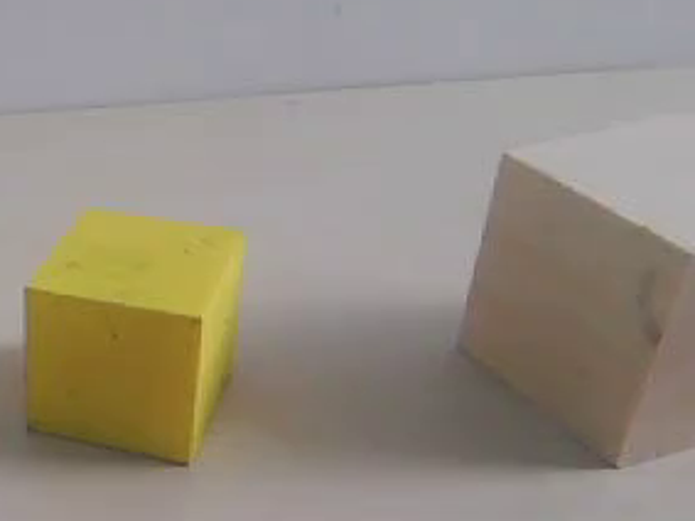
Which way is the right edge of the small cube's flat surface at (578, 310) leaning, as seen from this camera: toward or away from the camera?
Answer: Toward
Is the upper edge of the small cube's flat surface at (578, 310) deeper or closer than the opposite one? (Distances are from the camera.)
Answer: Closer
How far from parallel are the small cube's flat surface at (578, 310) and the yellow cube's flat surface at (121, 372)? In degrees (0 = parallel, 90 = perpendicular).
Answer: 48 degrees
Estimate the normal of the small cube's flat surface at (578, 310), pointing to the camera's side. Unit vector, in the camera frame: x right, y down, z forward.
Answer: [-0.82, 0.19, -0.54]
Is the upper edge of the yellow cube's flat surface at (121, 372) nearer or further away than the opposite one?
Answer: Nearer
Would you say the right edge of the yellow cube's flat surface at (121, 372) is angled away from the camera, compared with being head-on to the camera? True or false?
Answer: False
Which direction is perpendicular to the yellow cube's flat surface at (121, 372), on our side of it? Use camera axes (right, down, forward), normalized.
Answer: [-0.14, 0.47, -0.87]
